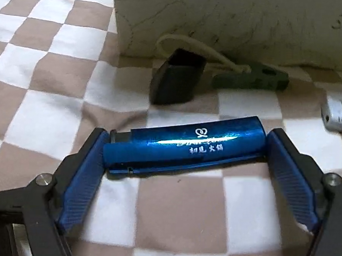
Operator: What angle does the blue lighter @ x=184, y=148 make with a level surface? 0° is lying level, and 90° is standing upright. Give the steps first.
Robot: Ends: right x=265, y=134; left x=102, y=154
Axis, left to right (right, down, forward): (0.99, -0.11, 0.05)
Up: (0.04, -0.48, -0.88)
Result: 3 deg
